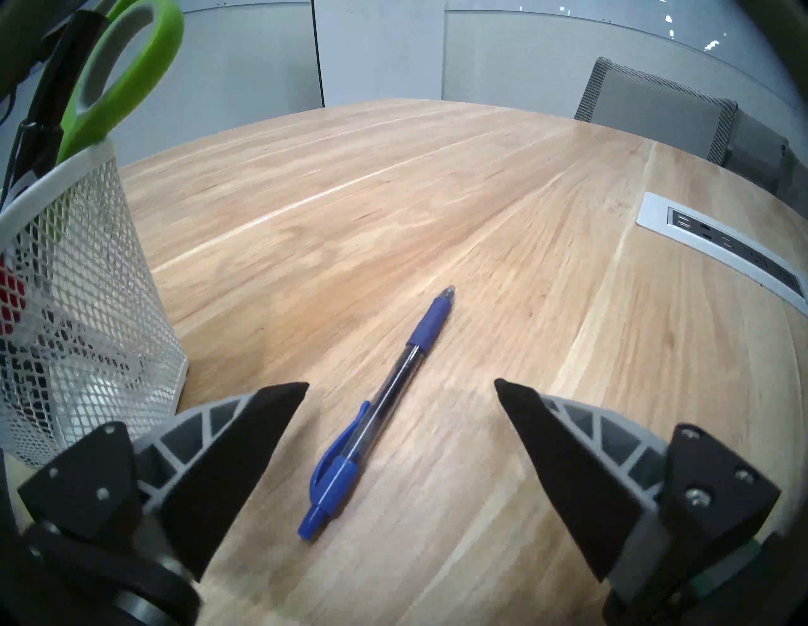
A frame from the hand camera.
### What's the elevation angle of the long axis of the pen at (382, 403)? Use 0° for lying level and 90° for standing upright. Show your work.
Ends: upper (454, 287); lower (297, 534)
Axis, lower to upper (right, down, forward): x=0.46, y=-0.62, z=0.64
Up: x=0.00, y=-0.72, z=-0.69
Result: 0°.

